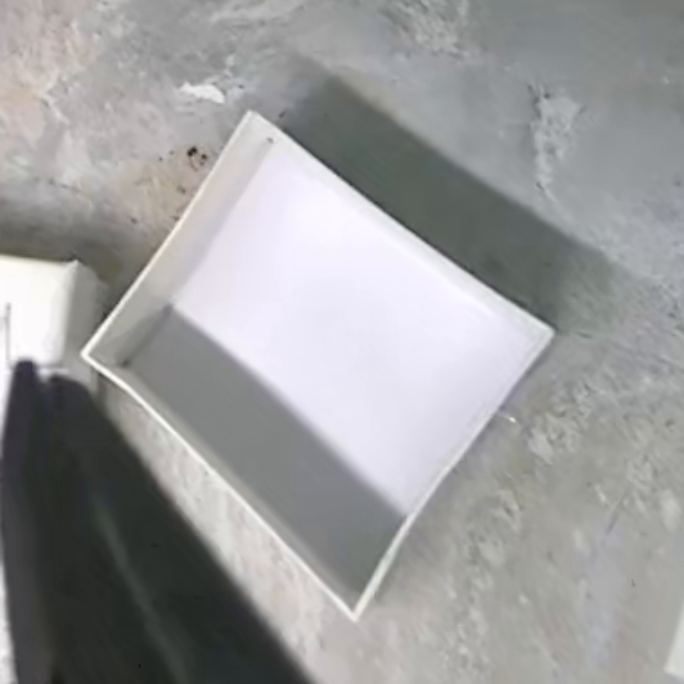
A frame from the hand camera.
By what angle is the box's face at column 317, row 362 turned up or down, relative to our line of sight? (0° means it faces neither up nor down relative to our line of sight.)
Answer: 4° up.
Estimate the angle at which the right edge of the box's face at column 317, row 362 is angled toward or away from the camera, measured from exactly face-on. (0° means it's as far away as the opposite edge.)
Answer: 4° toward.
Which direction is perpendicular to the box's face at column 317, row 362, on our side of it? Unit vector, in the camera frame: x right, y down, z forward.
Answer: [-0.06, -0.08, -1.00]
